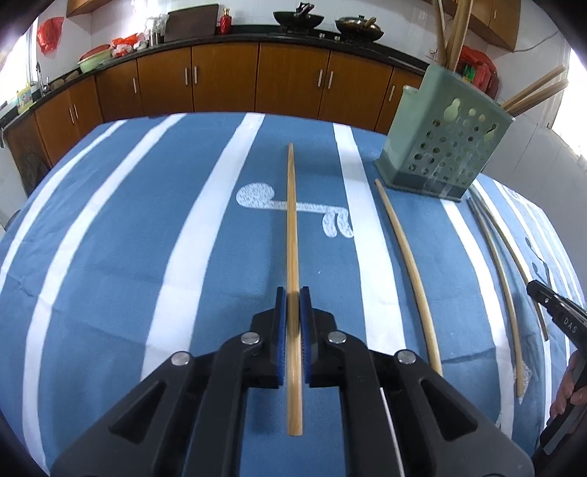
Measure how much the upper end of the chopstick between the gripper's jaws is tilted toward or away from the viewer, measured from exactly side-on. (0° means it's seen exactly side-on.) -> 44 degrees away
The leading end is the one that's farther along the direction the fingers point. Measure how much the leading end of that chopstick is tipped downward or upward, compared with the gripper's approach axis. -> 34 degrees up
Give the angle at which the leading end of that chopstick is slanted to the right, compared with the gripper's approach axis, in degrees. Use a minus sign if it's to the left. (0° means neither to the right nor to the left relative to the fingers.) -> -1
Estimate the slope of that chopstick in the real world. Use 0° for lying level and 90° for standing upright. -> 3 degrees
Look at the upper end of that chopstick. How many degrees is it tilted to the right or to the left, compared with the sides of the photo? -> 1 degree left
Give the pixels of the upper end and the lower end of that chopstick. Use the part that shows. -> column 290, row 143 and column 295, row 436
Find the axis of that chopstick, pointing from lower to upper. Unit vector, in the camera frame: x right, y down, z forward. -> (-0.02, -0.76, 0.65)
